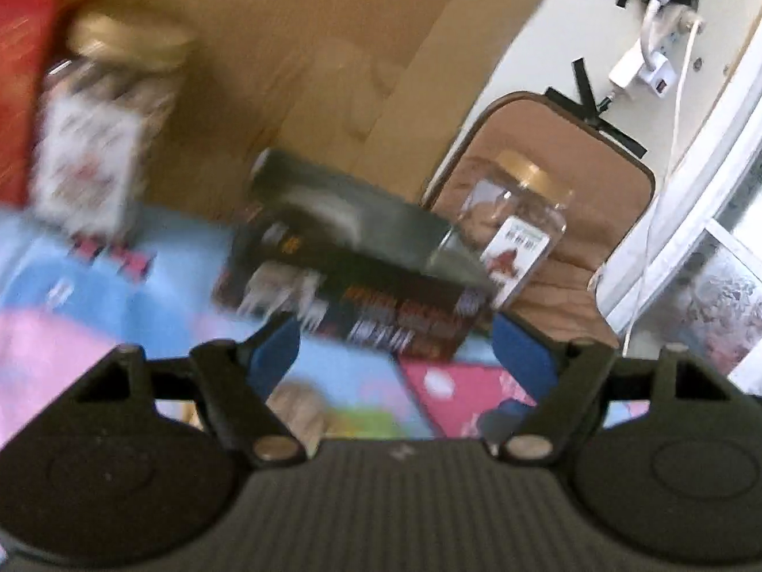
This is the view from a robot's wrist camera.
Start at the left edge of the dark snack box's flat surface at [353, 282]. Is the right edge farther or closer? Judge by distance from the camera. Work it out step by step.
Normal (right, down, forward): (0.20, 0.56, -0.80)
Result: Farther
